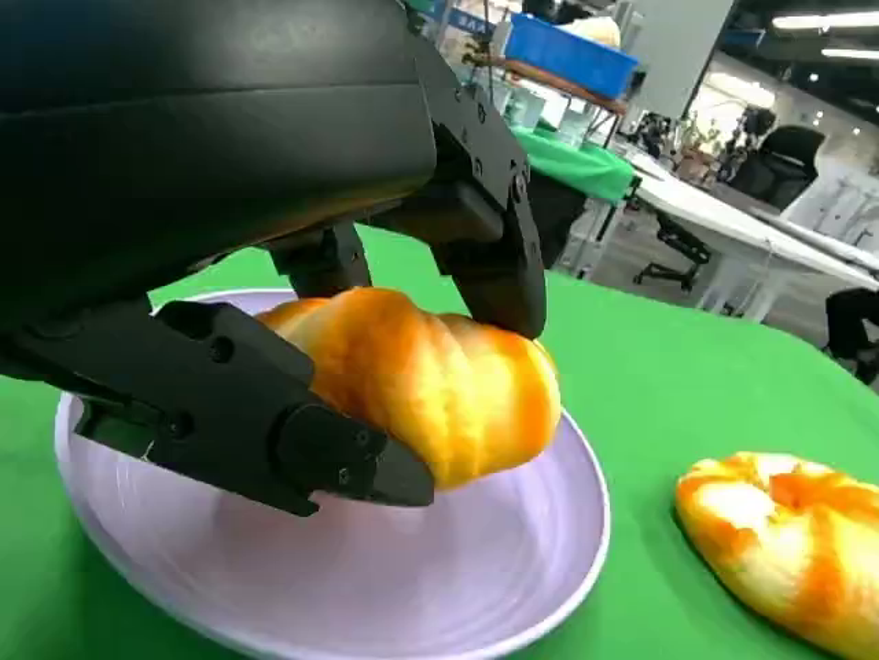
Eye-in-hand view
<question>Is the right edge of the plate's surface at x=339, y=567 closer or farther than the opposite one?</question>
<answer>Farther.</answer>
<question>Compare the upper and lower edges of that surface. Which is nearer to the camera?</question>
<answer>The lower edge.</answer>
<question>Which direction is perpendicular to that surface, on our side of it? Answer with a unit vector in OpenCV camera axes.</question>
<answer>[0.29, -0.86, -0.43]</answer>
